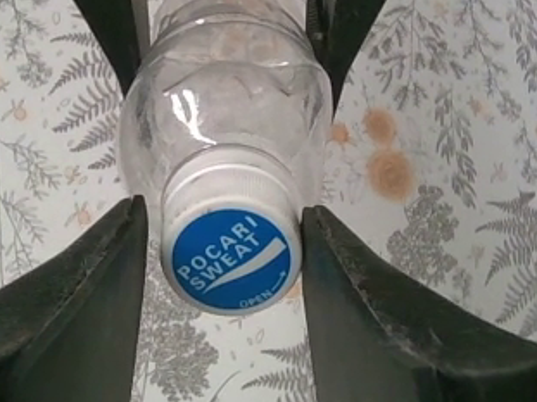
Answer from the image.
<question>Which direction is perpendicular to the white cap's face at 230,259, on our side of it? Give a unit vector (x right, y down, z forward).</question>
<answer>x=0.08, y=0.46, z=-0.88</answer>
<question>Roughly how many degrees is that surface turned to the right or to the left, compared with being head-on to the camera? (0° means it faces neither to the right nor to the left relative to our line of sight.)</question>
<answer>To the right by 2°.</answer>
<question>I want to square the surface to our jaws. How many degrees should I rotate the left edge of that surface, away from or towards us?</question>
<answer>Turn it away from us by 2°.</answer>
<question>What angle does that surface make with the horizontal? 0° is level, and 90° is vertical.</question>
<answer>43°.</answer>
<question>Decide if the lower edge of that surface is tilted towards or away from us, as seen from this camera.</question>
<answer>Away from us.</answer>
